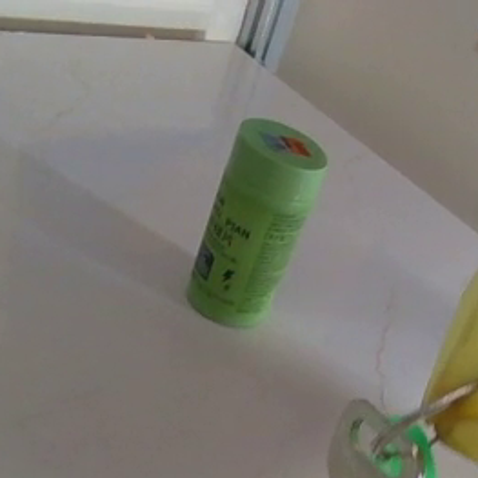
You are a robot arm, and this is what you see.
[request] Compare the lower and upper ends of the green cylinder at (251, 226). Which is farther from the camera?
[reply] Lower.
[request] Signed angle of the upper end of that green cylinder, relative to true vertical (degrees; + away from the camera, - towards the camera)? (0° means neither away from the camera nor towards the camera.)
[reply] 2
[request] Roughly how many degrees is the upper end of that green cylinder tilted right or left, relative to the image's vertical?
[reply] Right by 20°.
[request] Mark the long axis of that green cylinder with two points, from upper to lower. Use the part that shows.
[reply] (288, 127) and (217, 321)
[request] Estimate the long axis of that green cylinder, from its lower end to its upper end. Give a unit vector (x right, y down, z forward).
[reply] [0.31, -0.82, -0.47]
